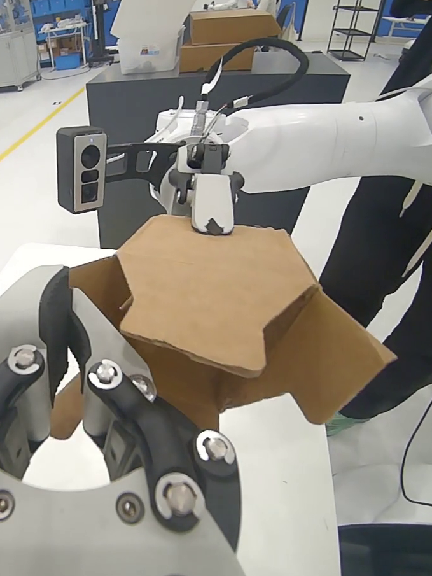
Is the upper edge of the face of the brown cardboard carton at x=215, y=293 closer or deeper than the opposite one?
Deeper
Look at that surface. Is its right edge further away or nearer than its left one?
Further away
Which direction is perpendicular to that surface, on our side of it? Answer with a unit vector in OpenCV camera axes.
[0.18, -0.84, -0.51]
